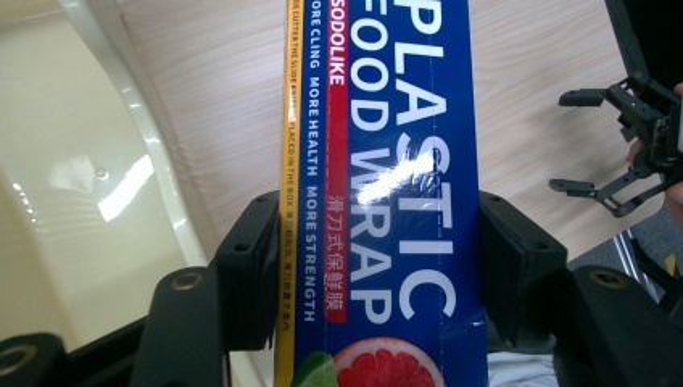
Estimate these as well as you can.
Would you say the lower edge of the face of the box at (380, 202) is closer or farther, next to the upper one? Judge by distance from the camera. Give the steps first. Normal (right, down, forward): (0.10, -0.20, -0.98)
Result: Closer.
